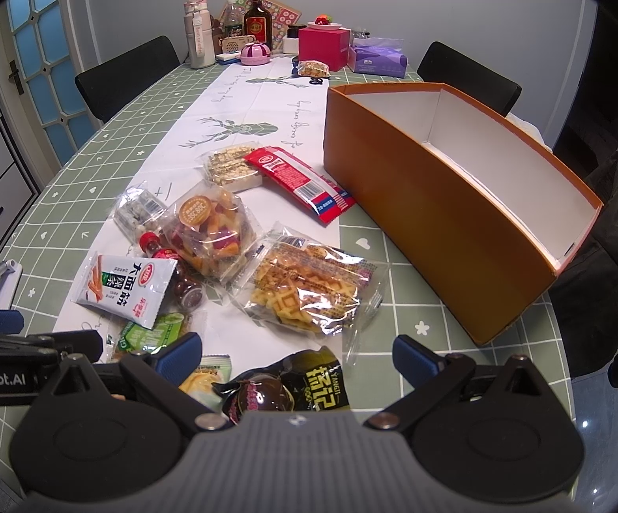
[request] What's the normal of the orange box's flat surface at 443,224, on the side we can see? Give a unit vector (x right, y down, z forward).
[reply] (-0.88, 0.35, -0.32)
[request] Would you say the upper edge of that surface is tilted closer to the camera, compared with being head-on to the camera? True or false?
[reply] true
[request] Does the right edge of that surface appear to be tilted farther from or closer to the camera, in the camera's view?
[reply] closer
